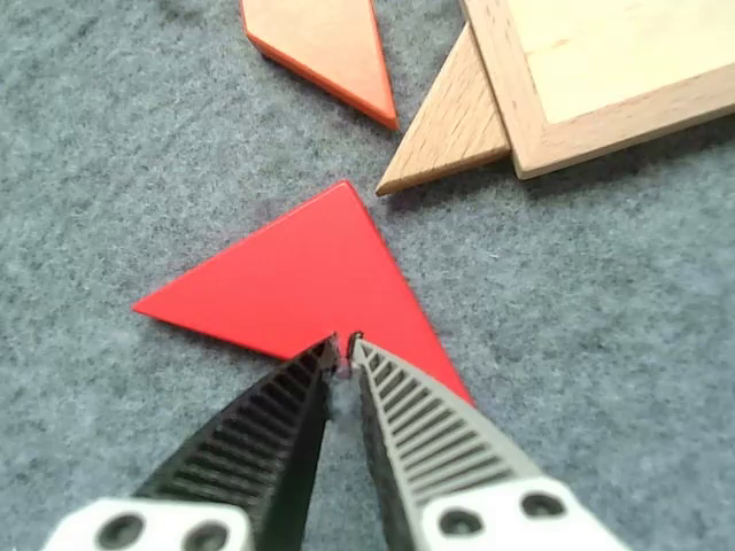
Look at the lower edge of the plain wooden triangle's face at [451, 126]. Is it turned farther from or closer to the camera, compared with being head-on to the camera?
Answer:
Closer.
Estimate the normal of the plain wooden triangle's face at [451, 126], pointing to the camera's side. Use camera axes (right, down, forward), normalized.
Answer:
[-0.13, -0.11, -0.99]
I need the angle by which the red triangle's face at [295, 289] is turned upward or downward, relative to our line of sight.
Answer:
2 degrees up.
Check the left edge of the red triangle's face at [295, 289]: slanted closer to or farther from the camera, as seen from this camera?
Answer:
Farther.
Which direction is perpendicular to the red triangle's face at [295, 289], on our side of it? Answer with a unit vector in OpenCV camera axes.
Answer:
[-0.16, -0.06, -0.99]
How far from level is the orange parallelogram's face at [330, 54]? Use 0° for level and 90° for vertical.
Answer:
2 degrees.
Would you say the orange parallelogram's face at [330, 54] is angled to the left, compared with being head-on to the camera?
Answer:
Yes.
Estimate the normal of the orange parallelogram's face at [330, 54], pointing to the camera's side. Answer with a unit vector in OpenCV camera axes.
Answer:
[-0.20, -0.05, -0.98]
